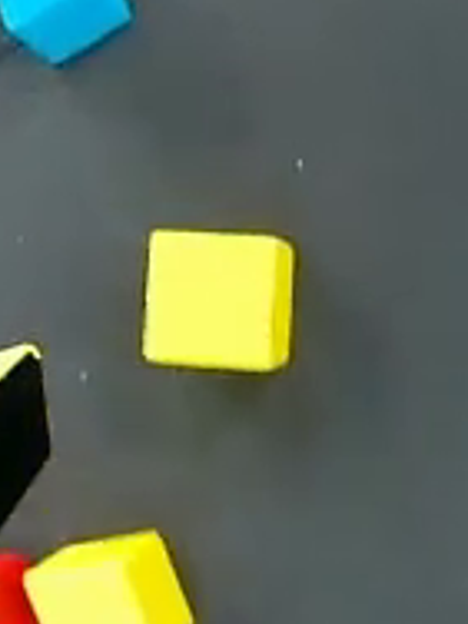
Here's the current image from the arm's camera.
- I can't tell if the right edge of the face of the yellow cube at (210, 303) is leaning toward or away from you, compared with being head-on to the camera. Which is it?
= Toward
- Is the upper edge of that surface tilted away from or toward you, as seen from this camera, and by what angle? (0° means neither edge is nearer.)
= 1° away
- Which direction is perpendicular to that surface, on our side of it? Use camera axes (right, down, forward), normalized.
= (-0.21, 0.00, -0.98)
